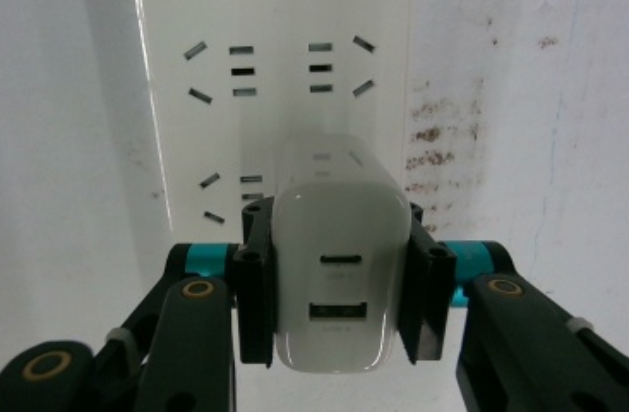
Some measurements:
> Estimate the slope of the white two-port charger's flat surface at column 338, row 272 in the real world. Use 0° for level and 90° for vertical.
3 degrees
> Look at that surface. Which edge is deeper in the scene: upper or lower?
Lower
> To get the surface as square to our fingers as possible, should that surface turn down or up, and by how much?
Turn it up by 1 degree
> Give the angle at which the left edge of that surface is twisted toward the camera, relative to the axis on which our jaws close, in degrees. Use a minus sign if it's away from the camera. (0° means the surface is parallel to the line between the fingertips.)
2
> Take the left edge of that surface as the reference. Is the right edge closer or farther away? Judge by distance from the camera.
Farther away
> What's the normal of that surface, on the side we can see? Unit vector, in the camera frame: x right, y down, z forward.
[0.10, 0.33, -0.94]
